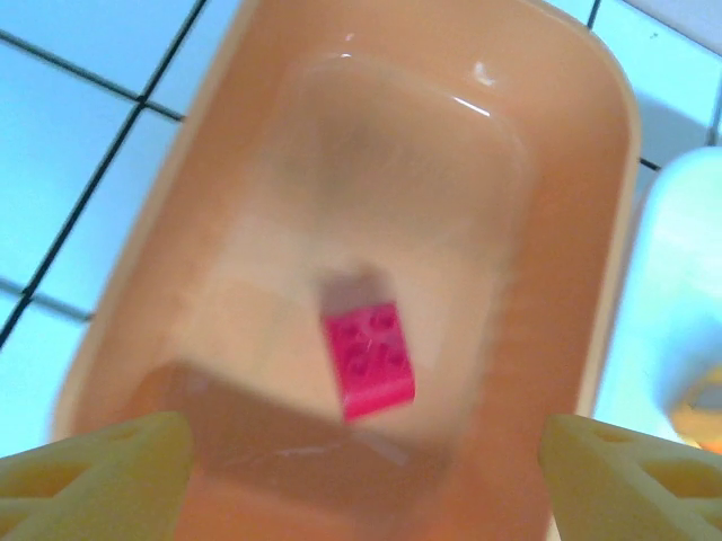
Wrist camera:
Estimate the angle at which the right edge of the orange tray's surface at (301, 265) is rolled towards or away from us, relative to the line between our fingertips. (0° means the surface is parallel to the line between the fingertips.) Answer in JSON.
{"direction": "away", "degrees": 12}
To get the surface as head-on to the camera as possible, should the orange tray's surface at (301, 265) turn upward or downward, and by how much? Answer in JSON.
{"turn": "down", "degrees": 10}
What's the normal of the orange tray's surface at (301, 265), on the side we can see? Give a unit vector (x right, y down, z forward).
x=0.21, y=-0.16, z=-0.96
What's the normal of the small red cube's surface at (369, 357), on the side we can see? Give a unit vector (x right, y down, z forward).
x=0.18, y=-0.13, z=-0.97
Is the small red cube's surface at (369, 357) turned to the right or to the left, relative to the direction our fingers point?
Right.
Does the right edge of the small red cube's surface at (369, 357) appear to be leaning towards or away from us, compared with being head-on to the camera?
Away.
